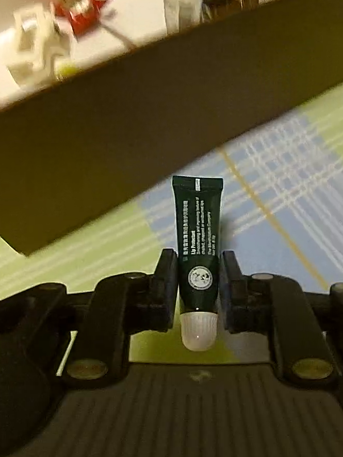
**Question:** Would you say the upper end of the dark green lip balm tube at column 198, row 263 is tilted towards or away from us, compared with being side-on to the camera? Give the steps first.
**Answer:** Ends: upper column 197, row 175; lower column 200, row 351
Axis, lower to upper (right, down, forward): (0.02, -0.89, 0.45)
Result: away

